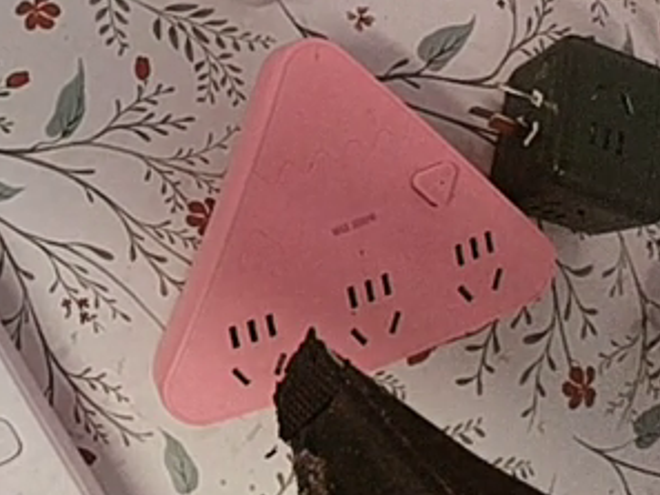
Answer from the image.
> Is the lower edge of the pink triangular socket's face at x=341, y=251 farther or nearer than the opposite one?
Farther.
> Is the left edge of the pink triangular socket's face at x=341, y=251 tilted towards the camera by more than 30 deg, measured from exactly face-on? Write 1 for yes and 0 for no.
0
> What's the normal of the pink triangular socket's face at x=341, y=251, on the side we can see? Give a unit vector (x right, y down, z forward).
x=0.31, y=0.14, z=-0.94
